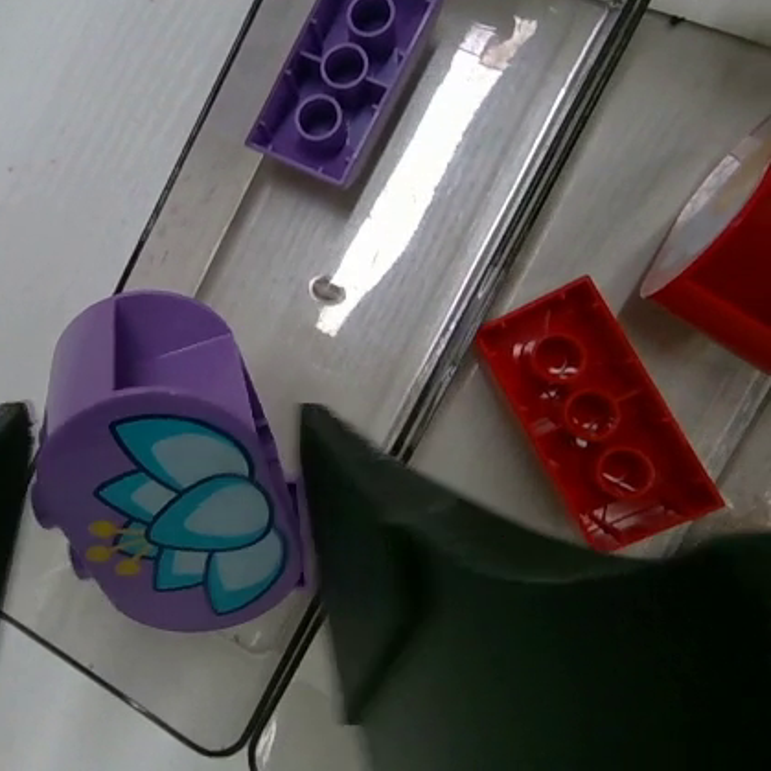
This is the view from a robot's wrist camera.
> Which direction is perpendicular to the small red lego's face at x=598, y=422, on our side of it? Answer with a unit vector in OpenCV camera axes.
x=-0.09, y=0.03, z=-1.00
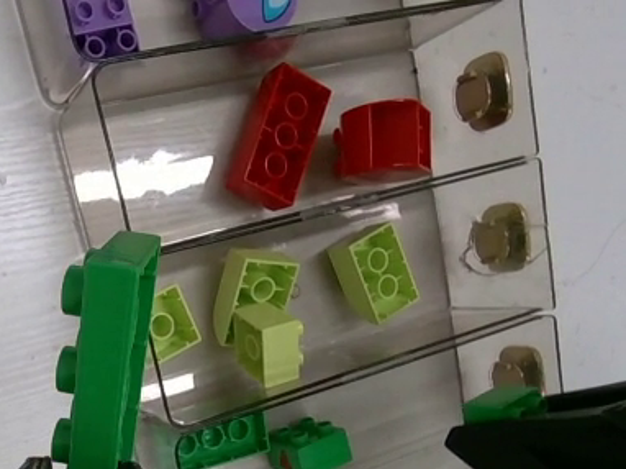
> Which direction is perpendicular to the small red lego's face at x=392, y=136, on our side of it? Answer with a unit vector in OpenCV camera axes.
x=0.15, y=-0.05, z=-0.99
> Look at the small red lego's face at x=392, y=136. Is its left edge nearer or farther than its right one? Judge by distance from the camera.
nearer
